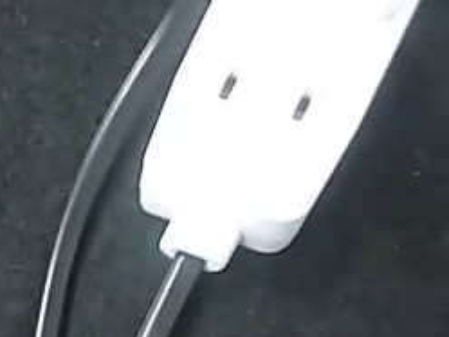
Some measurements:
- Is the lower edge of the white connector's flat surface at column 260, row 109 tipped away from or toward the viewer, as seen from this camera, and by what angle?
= toward the viewer by 20°
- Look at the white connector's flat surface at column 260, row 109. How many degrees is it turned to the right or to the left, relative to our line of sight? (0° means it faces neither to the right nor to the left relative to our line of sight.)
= to the right by 8°
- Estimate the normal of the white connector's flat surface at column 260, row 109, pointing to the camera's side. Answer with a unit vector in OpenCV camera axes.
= [0.10, -0.29, -0.95]
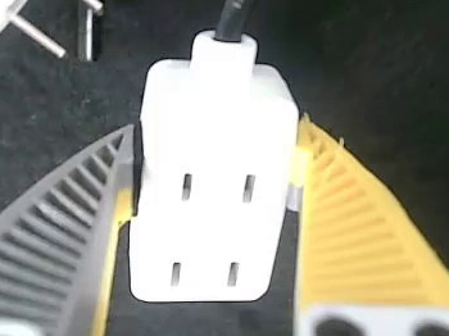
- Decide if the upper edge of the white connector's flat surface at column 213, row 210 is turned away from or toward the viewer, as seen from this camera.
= toward the viewer
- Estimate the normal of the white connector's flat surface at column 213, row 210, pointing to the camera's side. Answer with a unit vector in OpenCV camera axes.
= [0.09, 0.52, -0.85]
